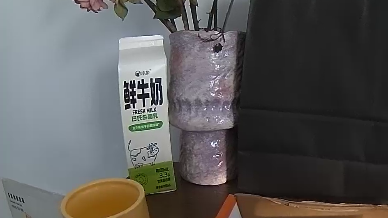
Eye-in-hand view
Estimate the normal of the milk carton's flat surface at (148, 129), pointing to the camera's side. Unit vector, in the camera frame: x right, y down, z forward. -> [0.23, 0.16, -0.96]
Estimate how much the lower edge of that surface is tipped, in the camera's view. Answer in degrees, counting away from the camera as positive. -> 12
